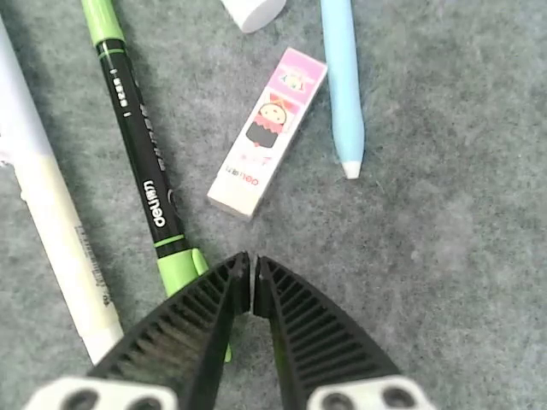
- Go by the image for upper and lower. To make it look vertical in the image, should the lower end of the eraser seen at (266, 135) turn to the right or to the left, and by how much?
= turn it 30 deg right
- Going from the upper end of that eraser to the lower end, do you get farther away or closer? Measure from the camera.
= closer
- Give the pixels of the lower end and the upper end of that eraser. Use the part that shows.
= (224, 209) and (312, 55)
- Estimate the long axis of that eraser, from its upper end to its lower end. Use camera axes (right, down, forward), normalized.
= x=-0.48, y=0.87, z=-0.15
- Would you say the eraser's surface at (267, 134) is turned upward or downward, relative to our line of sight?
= up
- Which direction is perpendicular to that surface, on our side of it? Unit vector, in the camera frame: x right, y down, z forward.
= x=0.08, y=-0.13, z=-0.99
